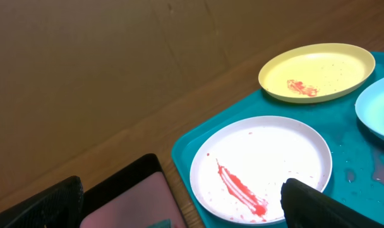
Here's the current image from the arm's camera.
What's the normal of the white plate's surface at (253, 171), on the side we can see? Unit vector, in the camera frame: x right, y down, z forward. (-0.40, -0.78, -0.48)
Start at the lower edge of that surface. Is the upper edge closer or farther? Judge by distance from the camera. Farther
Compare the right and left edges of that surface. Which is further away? Left
